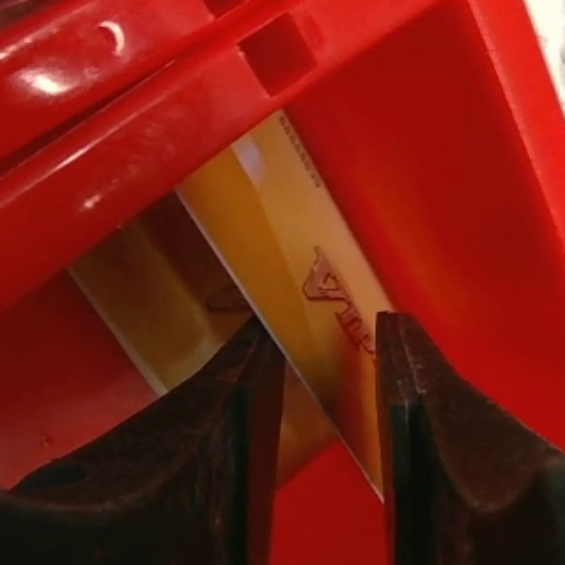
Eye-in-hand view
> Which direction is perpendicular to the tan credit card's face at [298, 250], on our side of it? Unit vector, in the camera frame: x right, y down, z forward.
x=0.73, y=-0.02, z=-0.68
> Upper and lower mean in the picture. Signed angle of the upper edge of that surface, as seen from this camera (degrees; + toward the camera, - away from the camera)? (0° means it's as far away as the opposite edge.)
-4
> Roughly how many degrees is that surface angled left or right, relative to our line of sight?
Right by 48°.
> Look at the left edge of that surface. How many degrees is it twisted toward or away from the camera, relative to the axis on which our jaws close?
Toward by 53°.
